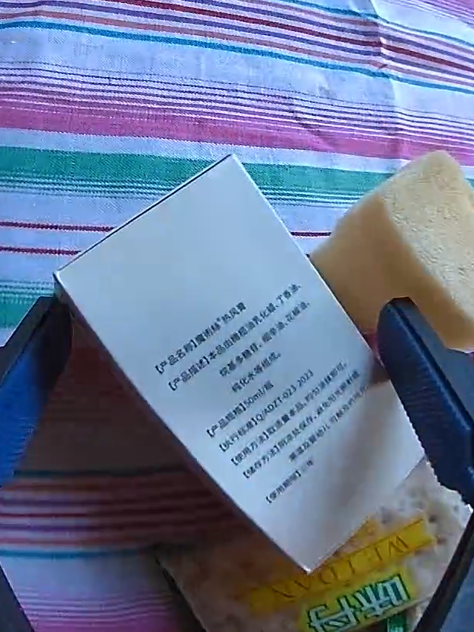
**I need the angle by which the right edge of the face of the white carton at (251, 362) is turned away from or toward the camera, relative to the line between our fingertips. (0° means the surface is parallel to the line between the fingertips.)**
away from the camera by 19°

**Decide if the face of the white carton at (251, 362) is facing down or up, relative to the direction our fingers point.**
up

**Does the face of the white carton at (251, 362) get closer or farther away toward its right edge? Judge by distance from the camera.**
farther away

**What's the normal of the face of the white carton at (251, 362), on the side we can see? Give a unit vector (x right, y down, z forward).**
(0.36, -0.06, -0.93)

